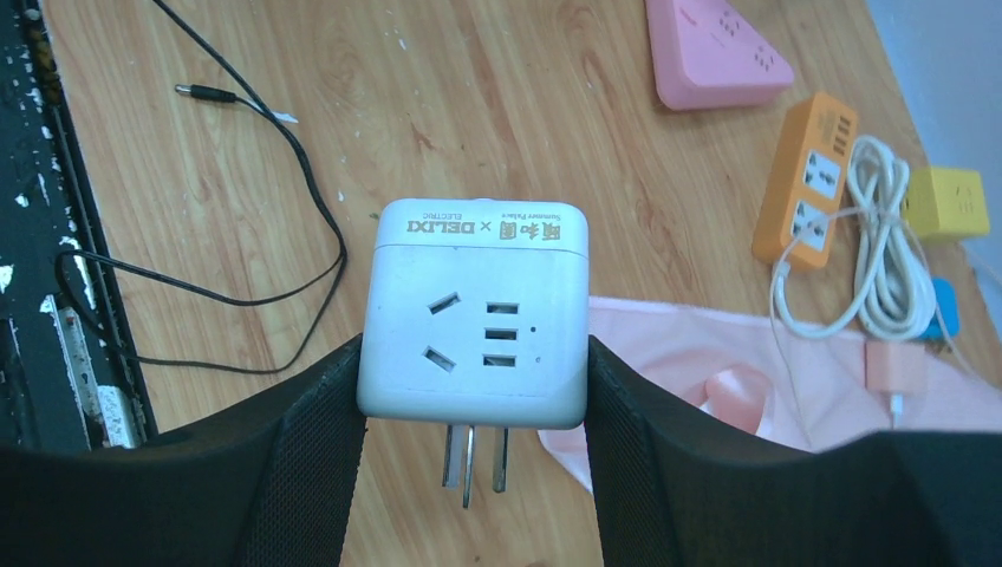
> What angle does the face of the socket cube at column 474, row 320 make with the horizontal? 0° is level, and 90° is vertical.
20°
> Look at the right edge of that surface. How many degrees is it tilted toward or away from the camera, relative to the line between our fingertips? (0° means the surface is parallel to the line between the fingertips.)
Toward by 3°
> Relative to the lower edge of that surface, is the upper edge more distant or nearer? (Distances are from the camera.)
More distant
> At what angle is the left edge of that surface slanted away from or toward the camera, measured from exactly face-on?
Away by 6°
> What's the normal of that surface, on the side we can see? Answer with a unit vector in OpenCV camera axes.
x=-0.05, y=-0.21, z=-0.98
